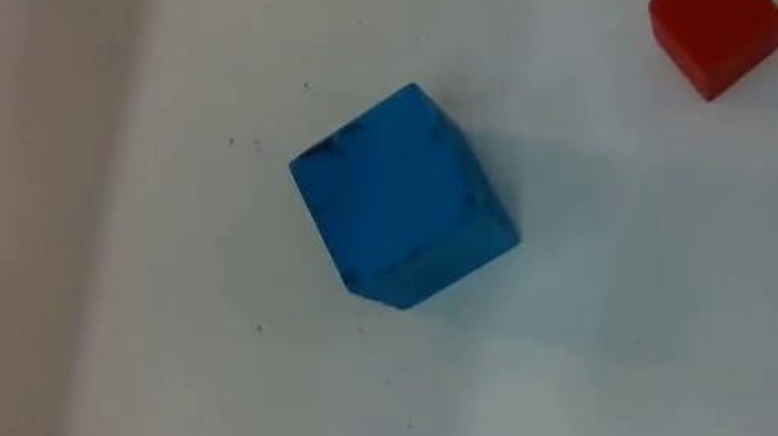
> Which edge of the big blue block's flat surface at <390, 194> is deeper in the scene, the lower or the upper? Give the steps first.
Normal (right, down, forward): (-0.38, -0.21, -0.90)
Result: the upper edge
